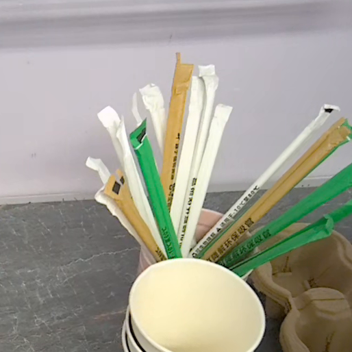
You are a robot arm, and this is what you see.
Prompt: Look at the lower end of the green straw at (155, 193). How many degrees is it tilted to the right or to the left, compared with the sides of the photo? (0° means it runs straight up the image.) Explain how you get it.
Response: Ends: lower (175, 259); upper (135, 125)
Result: 17 degrees to the right.

